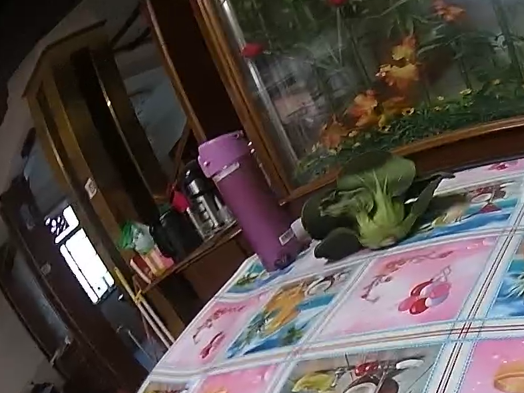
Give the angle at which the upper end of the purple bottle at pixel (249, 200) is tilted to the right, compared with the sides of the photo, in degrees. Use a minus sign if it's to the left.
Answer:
-30
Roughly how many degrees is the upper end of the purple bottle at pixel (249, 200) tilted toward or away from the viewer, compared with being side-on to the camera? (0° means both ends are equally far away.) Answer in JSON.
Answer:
{"direction": "toward", "degrees": 2}
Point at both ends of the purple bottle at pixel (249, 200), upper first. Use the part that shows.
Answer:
(214, 135) and (288, 265)
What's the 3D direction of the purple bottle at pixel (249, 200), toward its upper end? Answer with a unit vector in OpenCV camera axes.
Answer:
x=-0.52, y=-0.85, z=-0.05
